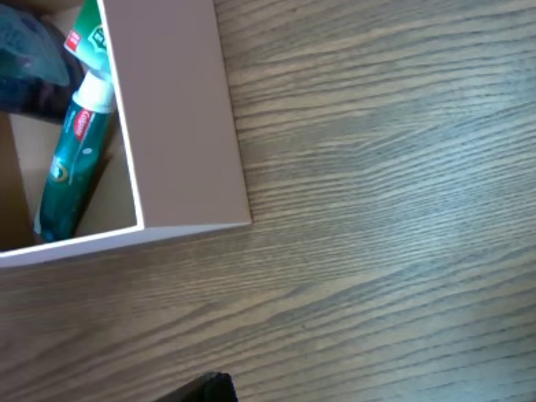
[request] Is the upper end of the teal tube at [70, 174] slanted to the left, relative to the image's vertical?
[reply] No.
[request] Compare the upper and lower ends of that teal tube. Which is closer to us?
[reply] Upper.
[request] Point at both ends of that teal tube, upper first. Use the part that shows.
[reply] [88, 106] and [52, 242]
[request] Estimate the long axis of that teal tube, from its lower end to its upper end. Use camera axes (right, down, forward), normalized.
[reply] (0.37, -0.80, -0.46)
